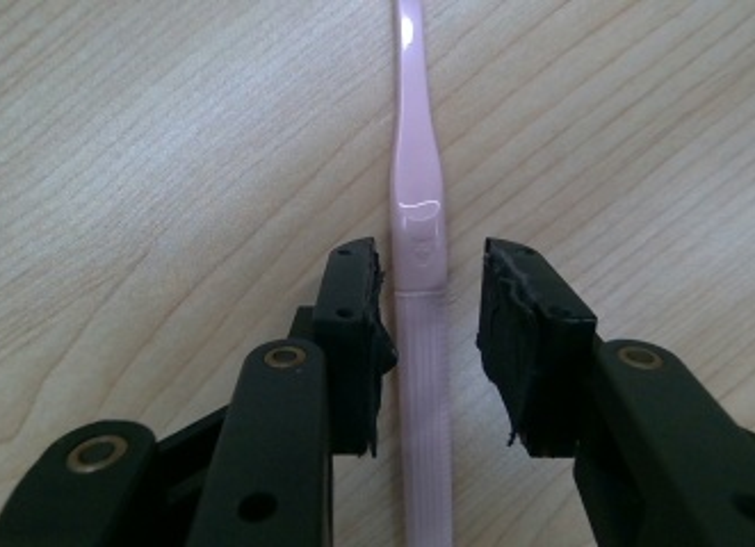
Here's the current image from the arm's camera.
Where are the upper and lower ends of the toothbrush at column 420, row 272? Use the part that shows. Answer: column 409, row 0 and column 430, row 545
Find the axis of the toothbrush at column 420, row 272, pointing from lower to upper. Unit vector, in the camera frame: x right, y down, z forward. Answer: [-0.05, -0.98, -0.18]
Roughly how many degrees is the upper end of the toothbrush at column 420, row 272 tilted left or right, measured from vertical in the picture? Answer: 2 deg left
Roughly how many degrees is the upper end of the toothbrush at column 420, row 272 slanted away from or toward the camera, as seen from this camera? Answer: 14 deg toward
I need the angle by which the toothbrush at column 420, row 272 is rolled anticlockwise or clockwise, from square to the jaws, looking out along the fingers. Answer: 3 deg anticlockwise
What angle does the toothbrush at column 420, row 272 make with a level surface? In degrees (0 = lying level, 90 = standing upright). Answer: 1 deg
